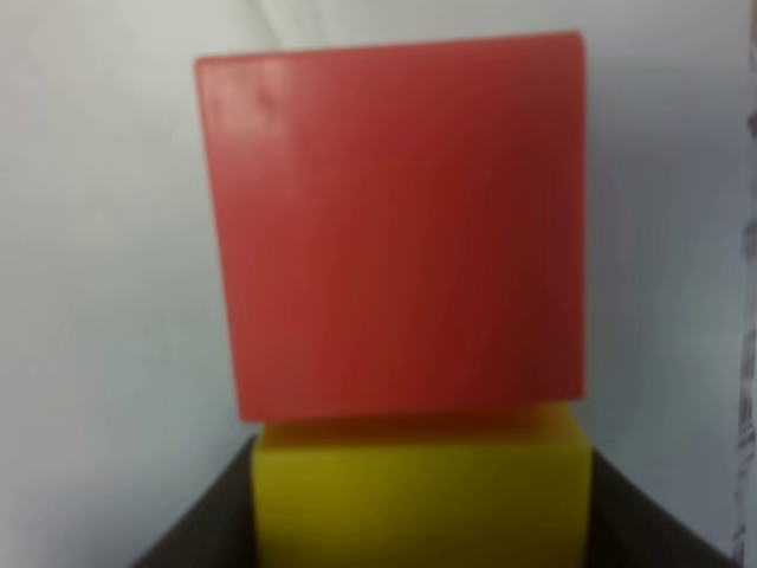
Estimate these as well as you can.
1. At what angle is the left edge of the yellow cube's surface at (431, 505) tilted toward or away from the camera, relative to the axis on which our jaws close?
Away from the camera by 3 degrees.
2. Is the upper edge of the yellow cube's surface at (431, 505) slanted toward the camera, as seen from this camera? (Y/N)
Y
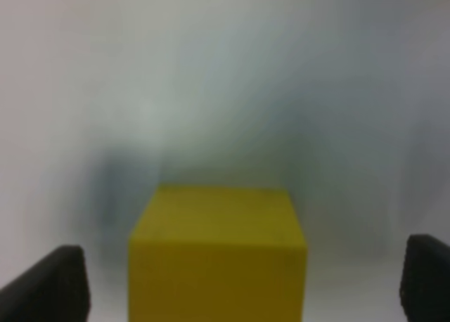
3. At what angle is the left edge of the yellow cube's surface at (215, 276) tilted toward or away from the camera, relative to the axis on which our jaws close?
0 degrees.
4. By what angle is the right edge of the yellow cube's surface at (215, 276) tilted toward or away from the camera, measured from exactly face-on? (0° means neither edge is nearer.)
0 degrees.
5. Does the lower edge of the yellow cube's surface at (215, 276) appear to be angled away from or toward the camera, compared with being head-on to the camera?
Away from the camera.
